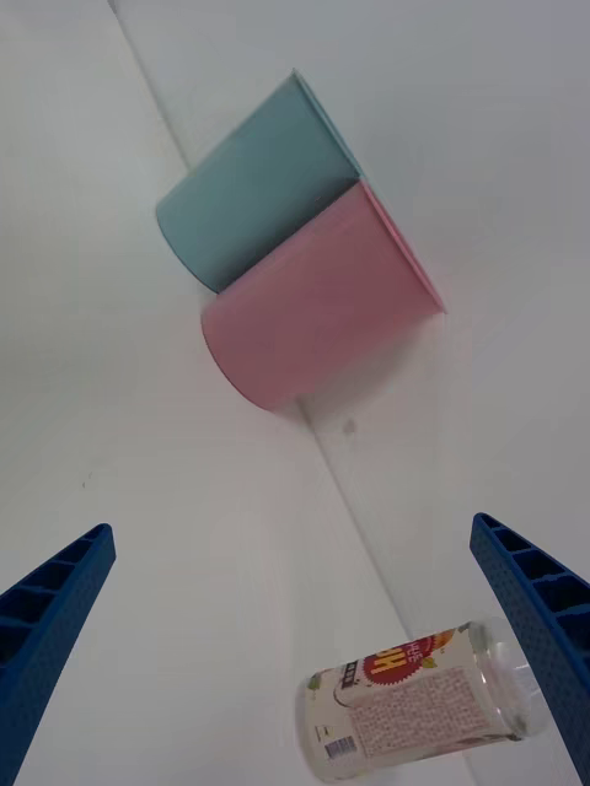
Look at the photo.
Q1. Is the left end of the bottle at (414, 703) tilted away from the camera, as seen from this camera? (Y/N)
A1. Y

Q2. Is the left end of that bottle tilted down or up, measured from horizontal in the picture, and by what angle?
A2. 16 degrees down

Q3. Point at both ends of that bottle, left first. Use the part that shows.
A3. (299, 735) and (531, 670)

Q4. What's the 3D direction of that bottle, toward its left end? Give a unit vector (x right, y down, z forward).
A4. x=-0.80, y=0.48, z=0.35

